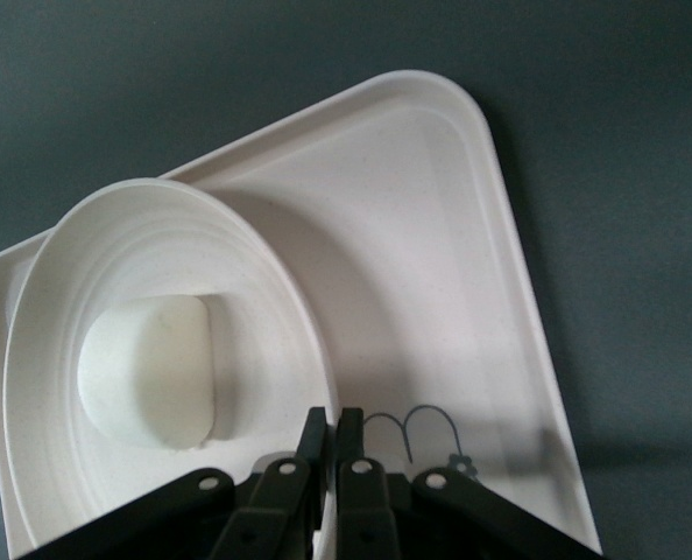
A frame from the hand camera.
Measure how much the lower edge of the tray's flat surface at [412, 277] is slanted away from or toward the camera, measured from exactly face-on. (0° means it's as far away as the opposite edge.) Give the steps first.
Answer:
Normal (right, down, forward): x=-0.43, y=-0.02, z=-0.90
Result: toward the camera by 2°
